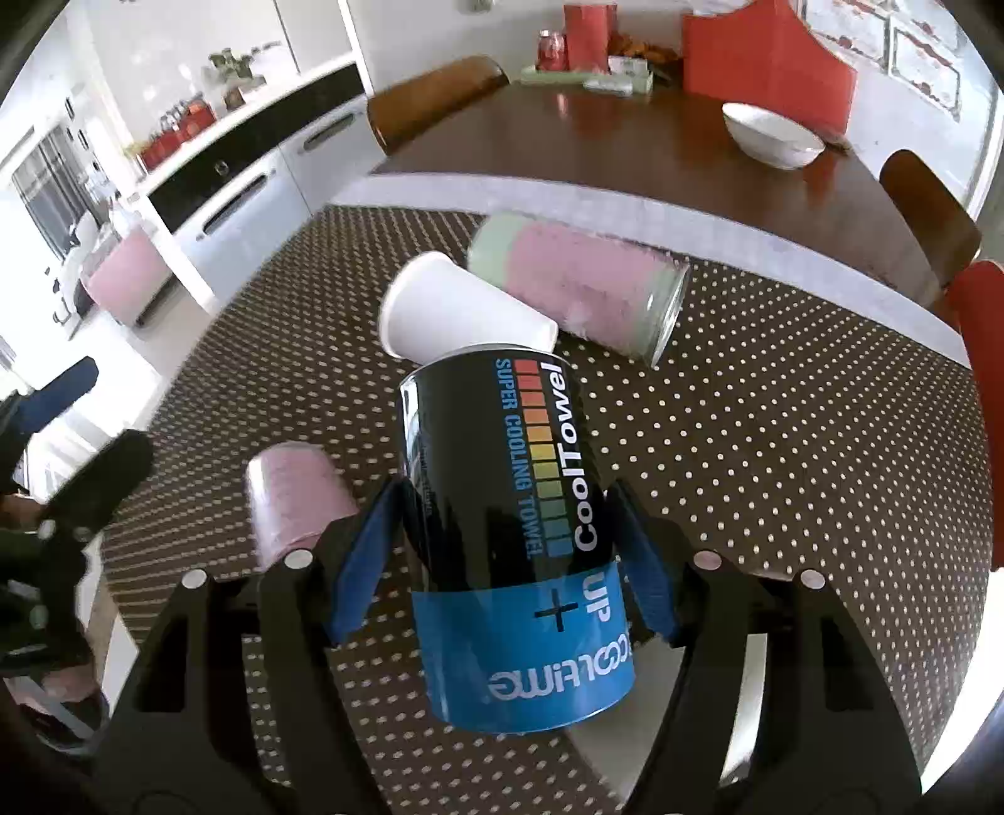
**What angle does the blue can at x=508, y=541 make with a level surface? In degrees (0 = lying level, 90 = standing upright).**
9°

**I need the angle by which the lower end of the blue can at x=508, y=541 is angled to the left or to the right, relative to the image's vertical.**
right by 6°

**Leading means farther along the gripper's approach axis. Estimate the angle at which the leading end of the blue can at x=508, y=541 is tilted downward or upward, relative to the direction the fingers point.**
up by 51°

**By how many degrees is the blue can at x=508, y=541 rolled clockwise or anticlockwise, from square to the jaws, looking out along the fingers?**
anticlockwise by 8°

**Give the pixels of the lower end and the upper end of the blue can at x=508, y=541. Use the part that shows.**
x=530, y=731 and x=488, y=345

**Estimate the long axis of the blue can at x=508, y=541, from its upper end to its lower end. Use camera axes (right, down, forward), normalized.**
[0.10, 0.93, -0.36]

